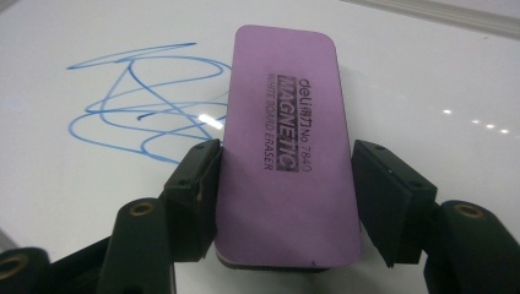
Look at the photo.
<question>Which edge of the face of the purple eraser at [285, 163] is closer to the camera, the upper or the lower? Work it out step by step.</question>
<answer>Normal (right, down, forward): x=0.04, y=-0.41, z=-0.91
Result: The lower edge</answer>
